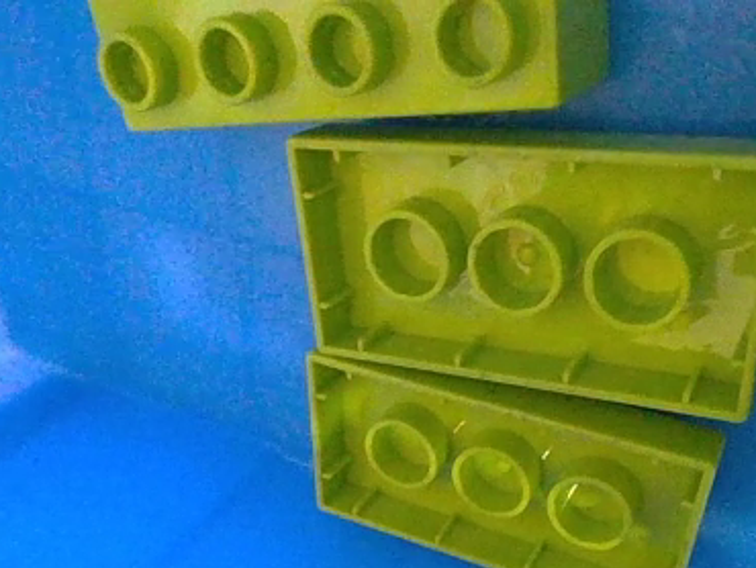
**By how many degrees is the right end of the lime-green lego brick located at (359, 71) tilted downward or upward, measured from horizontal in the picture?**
Upward by 3°.

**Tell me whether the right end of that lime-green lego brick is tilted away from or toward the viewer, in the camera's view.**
Toward the viewer.

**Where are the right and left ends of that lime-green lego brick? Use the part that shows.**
(607, 57) and (103, 87)

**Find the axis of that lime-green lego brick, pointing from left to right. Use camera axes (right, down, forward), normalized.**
[0.89, 0.03, -0.45]

